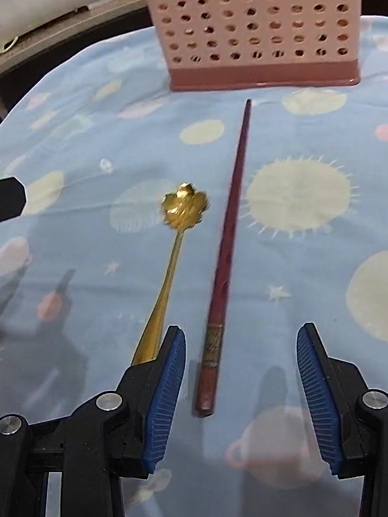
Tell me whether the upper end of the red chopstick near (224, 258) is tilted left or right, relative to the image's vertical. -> Right
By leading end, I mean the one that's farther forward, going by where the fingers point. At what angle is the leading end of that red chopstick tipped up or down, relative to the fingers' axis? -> 38 degrees up
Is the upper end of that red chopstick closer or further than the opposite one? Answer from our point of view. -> Further
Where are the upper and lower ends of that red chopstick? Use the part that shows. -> (249, 100) and (203, 416)
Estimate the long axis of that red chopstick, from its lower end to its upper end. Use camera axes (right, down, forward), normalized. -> (0.17, -0.80, 0.57)
